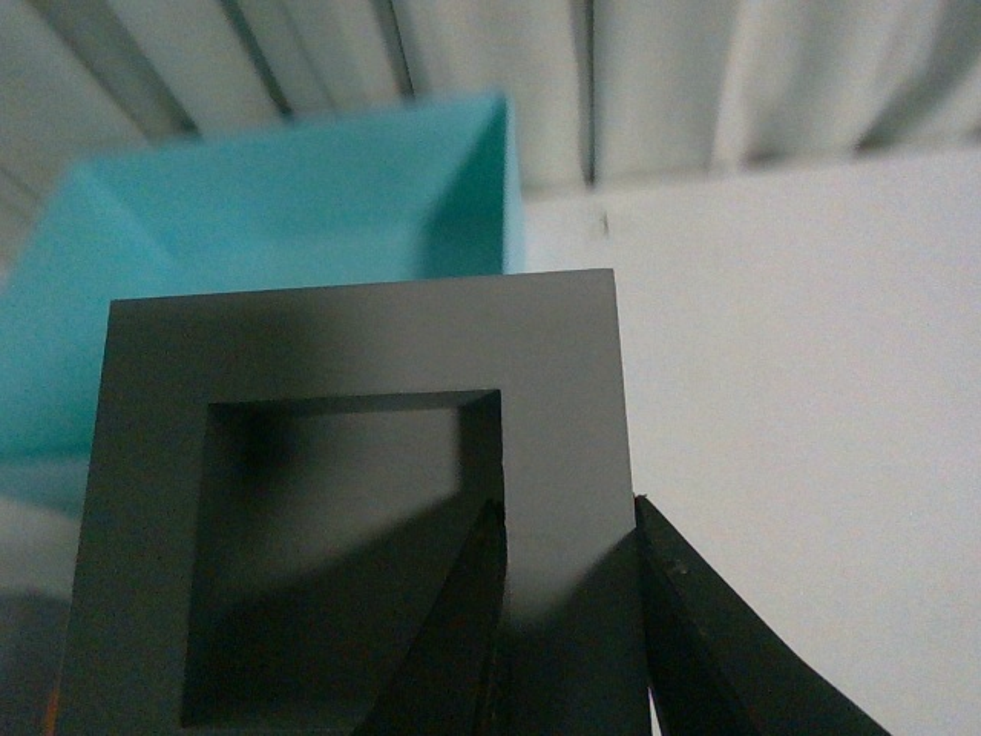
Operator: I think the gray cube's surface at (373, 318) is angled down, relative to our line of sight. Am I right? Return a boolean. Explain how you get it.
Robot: Normal (right, down, forward): (-0.08, -0.24, -0.97)
Result: false
